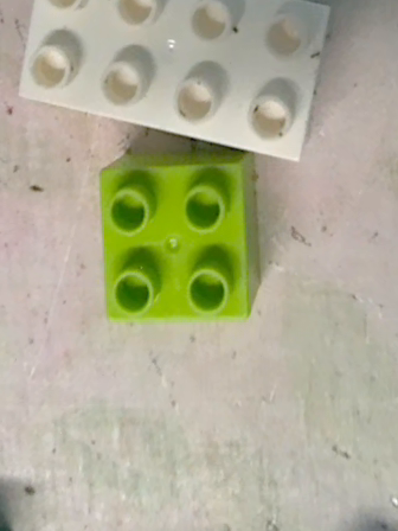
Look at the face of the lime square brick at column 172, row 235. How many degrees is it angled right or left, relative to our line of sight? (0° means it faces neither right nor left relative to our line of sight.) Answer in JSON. {"direction": "left", "degrees": 13}
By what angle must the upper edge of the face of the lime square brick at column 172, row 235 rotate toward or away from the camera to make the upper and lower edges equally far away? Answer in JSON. {"turn": "away", "degrees": 15}
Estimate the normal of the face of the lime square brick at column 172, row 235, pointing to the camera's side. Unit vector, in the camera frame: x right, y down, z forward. x=-0.18, y=0.29, z=-0.94
